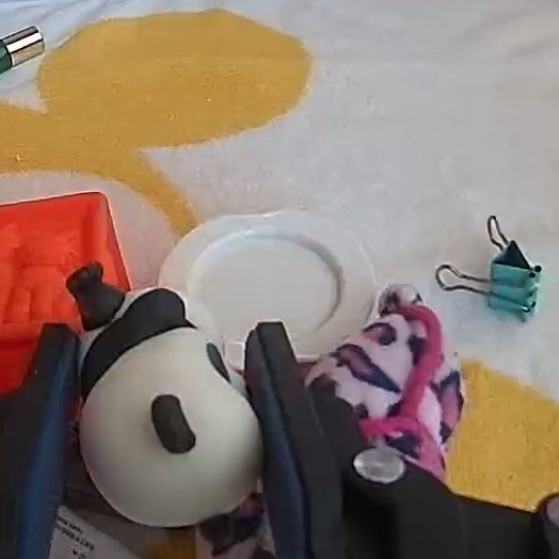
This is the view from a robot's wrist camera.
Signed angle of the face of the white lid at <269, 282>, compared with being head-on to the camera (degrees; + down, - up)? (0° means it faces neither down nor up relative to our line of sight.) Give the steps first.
Normal (right, down, forward): (-0.01, -0.64, -0.77)
Result: -39
